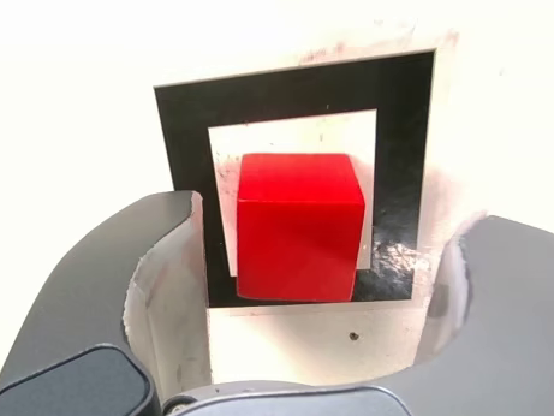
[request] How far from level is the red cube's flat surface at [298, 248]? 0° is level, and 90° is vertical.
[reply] 2 degrees
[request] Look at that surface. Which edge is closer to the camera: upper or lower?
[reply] upper
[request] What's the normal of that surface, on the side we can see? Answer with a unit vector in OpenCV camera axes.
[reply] (-0.02, 0.47, -0.88)
